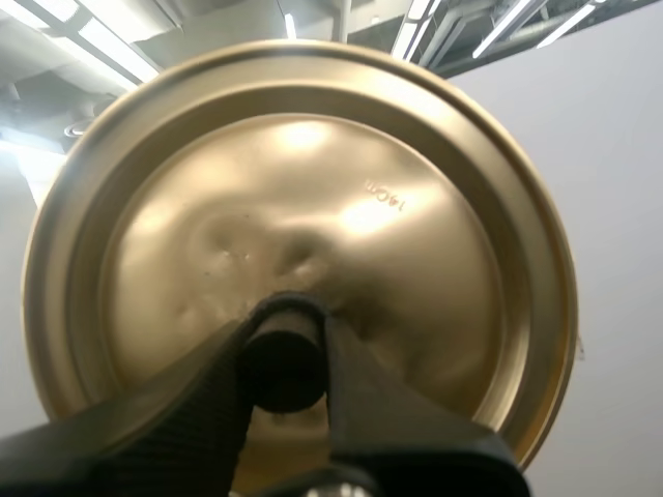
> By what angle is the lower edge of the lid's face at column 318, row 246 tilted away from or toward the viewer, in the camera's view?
5° away from the viewer.
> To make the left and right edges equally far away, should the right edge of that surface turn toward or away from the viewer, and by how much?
Turn it 5° away from the viewer.
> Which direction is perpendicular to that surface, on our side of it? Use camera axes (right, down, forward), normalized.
[-0.05, 0.09, -0.99]
